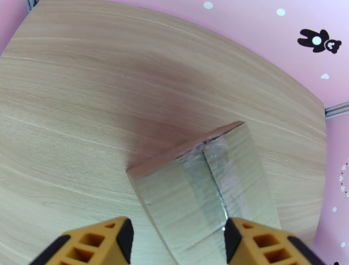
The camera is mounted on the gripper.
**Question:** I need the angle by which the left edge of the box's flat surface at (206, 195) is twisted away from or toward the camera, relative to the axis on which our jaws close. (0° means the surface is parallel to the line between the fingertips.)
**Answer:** Toward the camera by 18°

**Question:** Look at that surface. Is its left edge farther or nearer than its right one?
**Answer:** Nearer

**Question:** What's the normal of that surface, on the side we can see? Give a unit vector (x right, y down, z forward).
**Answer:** [0.31, -0.15, -0.94]

